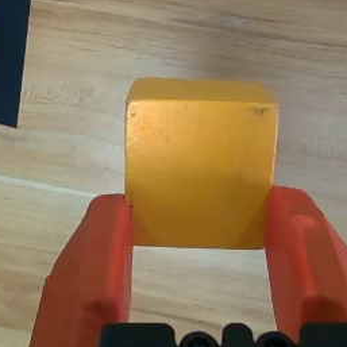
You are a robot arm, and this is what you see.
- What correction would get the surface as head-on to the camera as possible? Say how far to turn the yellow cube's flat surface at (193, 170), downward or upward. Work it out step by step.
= Normal (right, down, forward): (-0.02, 0.32, -0.95)
Result: Turn it upward by 19°.
